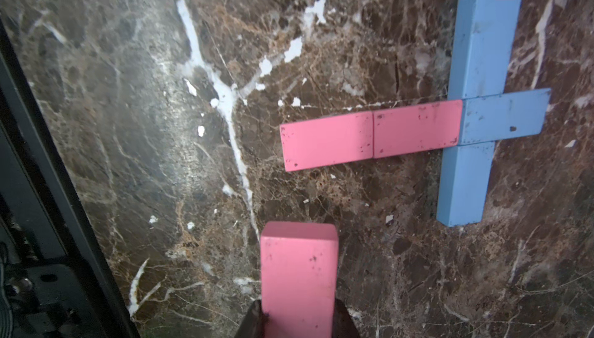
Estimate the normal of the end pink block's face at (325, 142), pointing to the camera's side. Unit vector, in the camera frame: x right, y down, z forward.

(0.12, 0.24, -0.96)

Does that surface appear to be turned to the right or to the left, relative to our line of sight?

right

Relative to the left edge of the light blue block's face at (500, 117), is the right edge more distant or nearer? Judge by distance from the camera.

more distant

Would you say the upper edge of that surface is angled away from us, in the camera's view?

no

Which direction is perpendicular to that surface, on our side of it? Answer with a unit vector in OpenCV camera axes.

(0.11, 0.22, -0.97)

